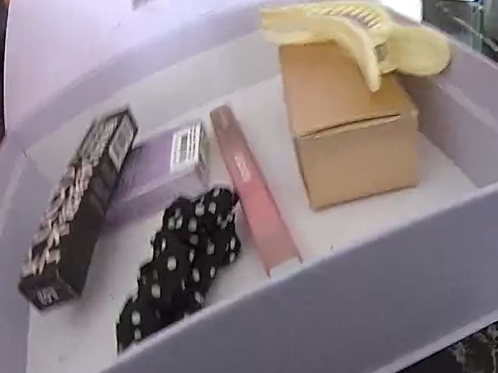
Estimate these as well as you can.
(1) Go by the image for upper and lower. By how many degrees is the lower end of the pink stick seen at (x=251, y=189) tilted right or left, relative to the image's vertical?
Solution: 23° right
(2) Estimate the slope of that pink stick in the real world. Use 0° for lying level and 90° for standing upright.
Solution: 1°
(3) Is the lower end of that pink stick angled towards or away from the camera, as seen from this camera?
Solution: towards
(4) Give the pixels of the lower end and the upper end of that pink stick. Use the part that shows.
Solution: (x=287, y=270) and (x=217, y=107)
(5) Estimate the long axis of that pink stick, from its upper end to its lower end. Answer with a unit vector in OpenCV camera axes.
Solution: (0.24, 0.55, -0.80)
